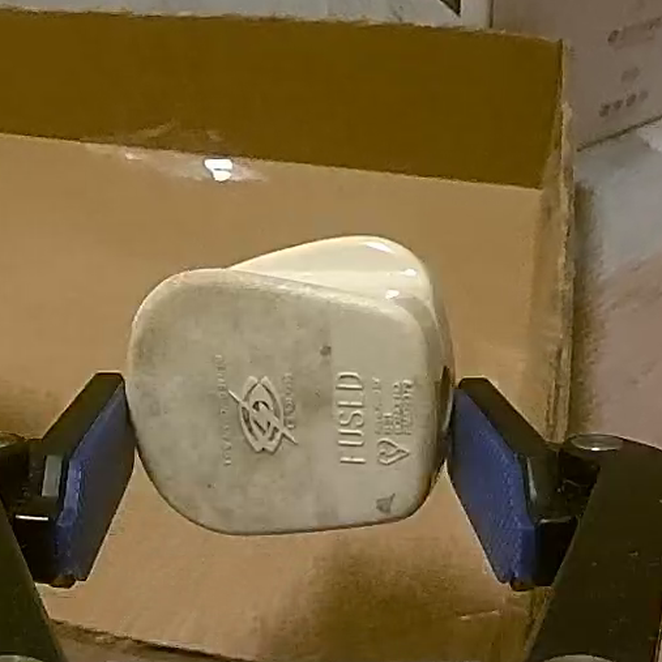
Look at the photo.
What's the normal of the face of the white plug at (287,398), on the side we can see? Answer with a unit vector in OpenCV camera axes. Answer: (-0.16, 0.22, -0.96)
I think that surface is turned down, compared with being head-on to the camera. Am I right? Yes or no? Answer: Yes
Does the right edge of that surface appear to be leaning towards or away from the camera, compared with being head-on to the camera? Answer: Towards
